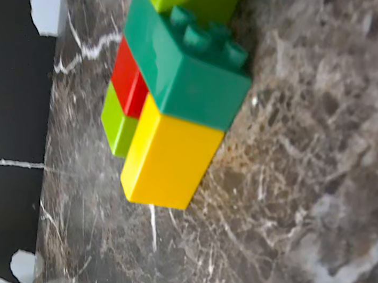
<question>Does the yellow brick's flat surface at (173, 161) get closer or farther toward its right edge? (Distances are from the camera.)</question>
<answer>farther</answer>
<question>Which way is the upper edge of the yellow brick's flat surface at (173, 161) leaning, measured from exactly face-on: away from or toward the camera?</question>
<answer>toward the camera</answer>
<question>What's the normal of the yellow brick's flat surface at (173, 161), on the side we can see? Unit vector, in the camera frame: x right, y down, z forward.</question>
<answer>x=0.31, y=0.55, z=-0.77</answer>
